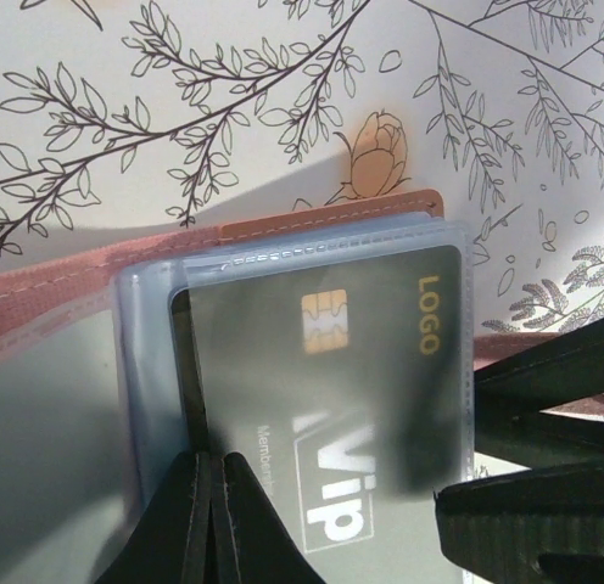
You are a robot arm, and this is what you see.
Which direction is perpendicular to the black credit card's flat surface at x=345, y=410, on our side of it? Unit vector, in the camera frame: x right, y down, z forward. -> (0.36, 0.23, -0.90)
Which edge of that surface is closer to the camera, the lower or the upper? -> The upper edge.
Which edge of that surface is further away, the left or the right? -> The right edge.
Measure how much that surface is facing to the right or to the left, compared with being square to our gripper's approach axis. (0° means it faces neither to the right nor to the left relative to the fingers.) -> To the right by 12 degrees.
